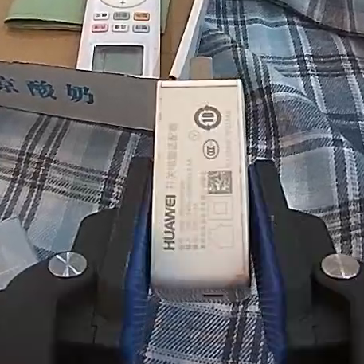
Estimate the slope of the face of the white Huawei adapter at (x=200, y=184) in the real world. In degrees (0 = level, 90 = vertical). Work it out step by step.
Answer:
Normal (right, down, forward): x=-0.07, y=-0.31, z=-0.95
Up: x=0.00, y=-0.55, z=-0.84
Result: 16 degrees
